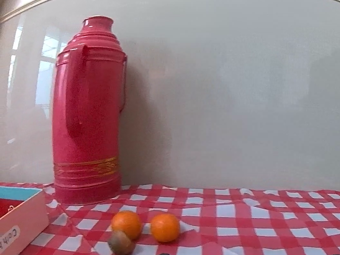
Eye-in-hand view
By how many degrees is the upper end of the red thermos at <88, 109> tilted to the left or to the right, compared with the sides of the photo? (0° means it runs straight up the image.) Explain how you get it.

Ends: upper <103, 16>; lower <91, 203>
Result: 4 degrees to the right

